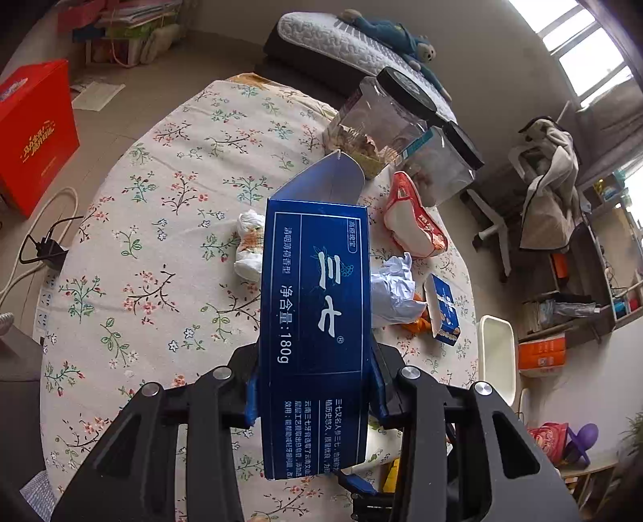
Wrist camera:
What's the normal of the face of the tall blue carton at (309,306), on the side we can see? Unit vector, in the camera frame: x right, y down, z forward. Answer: [0.20, -0.17, -0.96]
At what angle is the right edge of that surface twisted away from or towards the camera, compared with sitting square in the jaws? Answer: Away from the camera by 10 deg.
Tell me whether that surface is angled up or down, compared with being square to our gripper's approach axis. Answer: Up.
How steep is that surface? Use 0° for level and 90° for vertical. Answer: 22 deg.
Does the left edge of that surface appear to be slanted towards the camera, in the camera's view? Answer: Yes.
